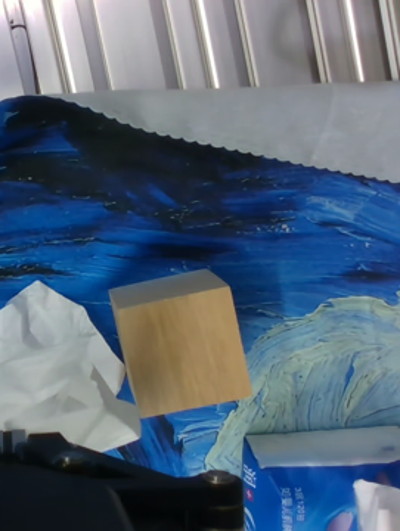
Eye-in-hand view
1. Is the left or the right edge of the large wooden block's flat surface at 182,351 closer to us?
Left
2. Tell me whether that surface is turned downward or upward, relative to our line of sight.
Down
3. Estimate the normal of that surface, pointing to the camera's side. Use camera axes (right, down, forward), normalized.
(0.21, 0.14, -0.97)
